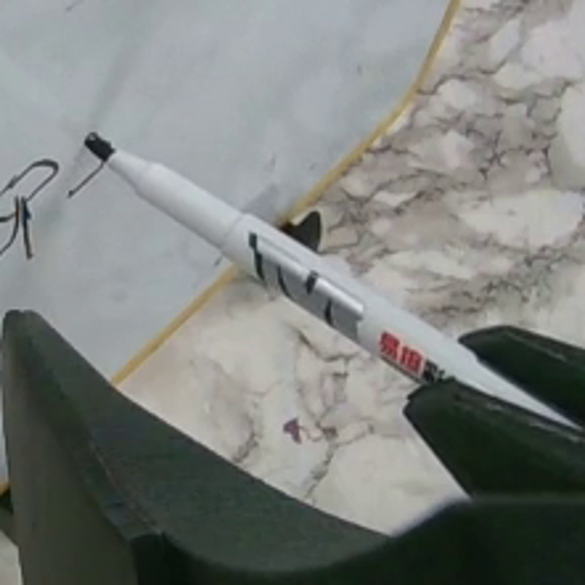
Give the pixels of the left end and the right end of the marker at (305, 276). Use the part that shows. (83, 144) and (564, 432)
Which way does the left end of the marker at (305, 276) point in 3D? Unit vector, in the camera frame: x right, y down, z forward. (-0.84, -0.53, 0.12)
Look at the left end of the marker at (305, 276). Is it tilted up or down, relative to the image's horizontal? Up
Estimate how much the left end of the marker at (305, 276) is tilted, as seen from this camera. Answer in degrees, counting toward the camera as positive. -7
